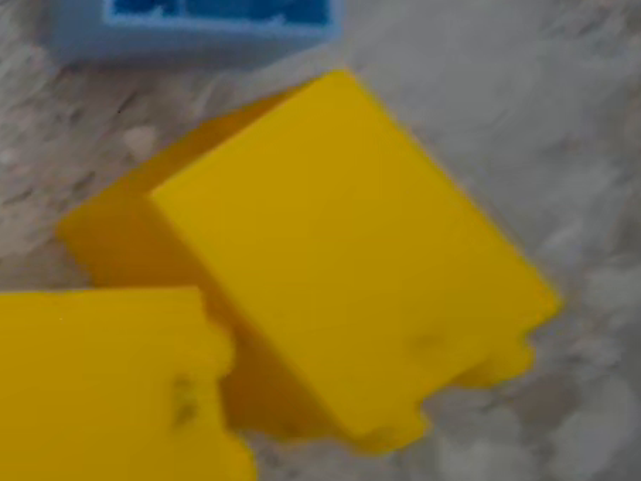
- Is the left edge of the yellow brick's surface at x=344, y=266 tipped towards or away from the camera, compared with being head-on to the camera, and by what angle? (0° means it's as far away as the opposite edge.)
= Towards the camera by 33 degrees.
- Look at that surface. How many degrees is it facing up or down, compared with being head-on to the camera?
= Up by 7 degrees.
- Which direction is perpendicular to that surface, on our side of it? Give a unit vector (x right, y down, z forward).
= x=0.53, y=-0.12, z=-0.84
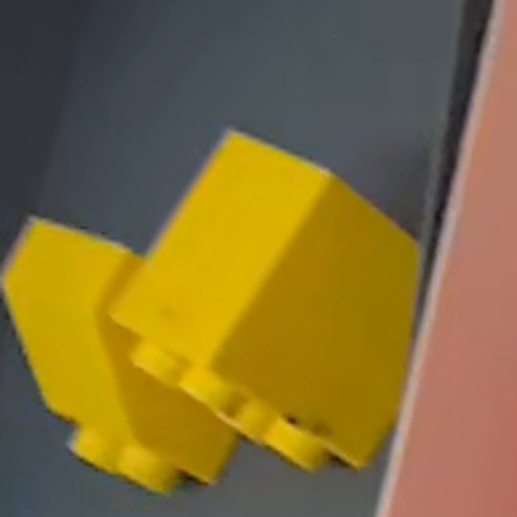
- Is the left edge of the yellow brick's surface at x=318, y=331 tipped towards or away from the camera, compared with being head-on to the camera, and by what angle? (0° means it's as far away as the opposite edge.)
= Towards the camera by 27 degrees.
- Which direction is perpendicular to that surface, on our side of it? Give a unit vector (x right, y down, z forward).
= x=0.43, y=0.18, z=-0.88
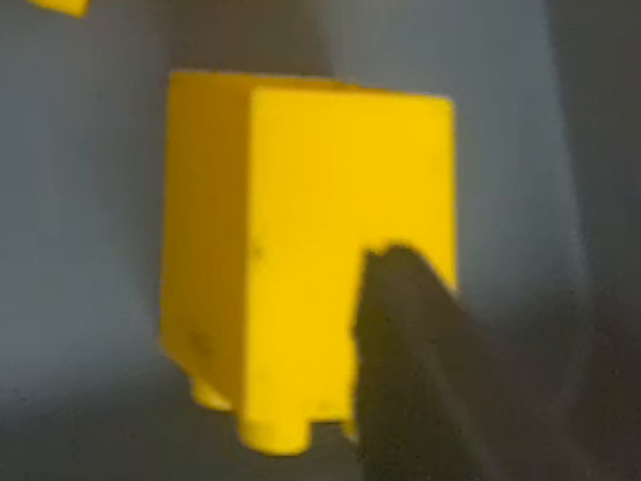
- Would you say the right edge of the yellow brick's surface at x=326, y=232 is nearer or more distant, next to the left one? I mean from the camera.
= More distant.
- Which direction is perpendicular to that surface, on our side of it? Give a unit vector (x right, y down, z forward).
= x=0.48, y=0.16, z=-0.86
